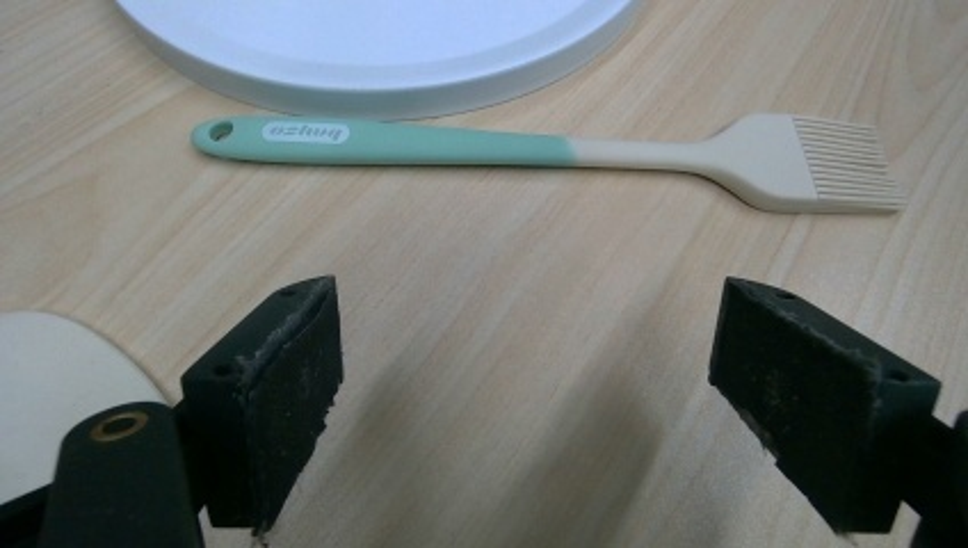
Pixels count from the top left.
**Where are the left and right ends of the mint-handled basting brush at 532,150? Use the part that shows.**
193,135 and 912,169

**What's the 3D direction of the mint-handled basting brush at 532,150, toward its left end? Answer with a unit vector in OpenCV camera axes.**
x=-1.00, y=-0.04, z=-0.02

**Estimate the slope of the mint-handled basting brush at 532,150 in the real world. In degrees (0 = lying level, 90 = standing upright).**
0°

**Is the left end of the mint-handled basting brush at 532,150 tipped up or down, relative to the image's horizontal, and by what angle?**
3° up

